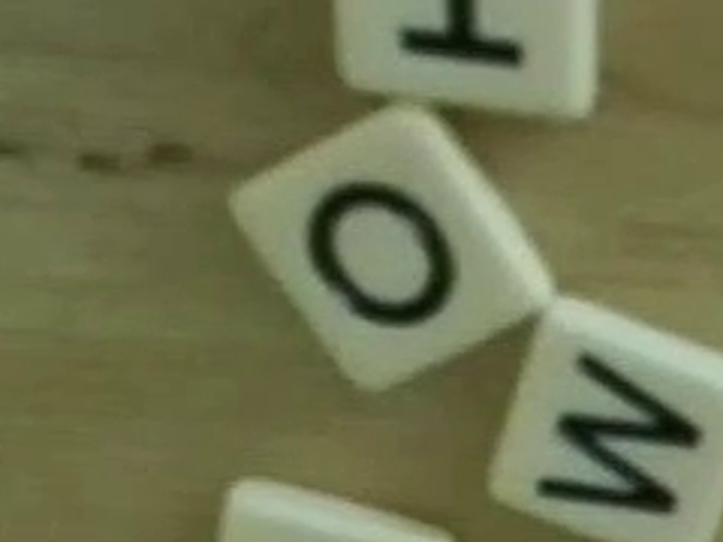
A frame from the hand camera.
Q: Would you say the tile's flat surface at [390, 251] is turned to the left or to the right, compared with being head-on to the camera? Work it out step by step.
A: Normal (right, down, forward): [-0.32, 0.35, -0.88]
Result: To the left
